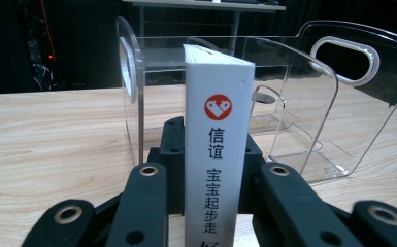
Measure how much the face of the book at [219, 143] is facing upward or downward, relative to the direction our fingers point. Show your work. Normal (right, down, forward): [0.04, 0.37, -0.93]
Fingers: [-0.08, -0.30, 0.95]
Result: 5 deg down
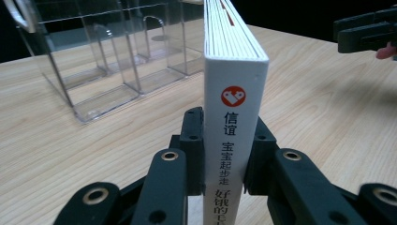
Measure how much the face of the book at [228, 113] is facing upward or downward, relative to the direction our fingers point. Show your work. Normal (right, down, forward): [-0.04, 0.57, -0.82]
Fingers: [0.00, -0.30, 0.95]
Result: 17 deg down
